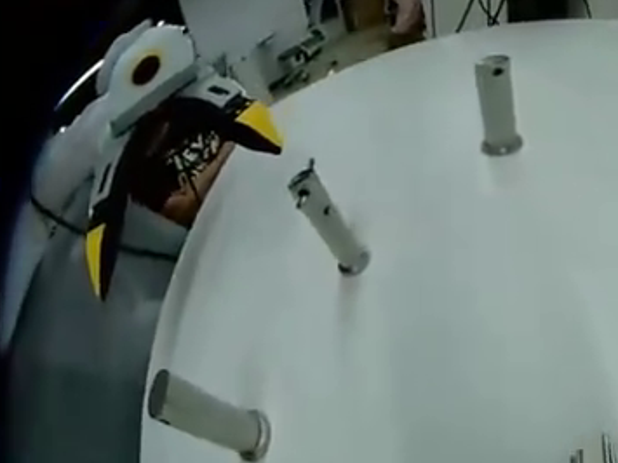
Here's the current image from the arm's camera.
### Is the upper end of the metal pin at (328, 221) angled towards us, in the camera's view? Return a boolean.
true

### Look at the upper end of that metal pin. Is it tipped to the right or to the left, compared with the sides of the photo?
left

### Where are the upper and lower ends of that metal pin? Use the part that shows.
(295, 171) and (363, 271)

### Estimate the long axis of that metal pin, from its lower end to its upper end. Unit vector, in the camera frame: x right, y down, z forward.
[-0.52, -0.64, -0.56]

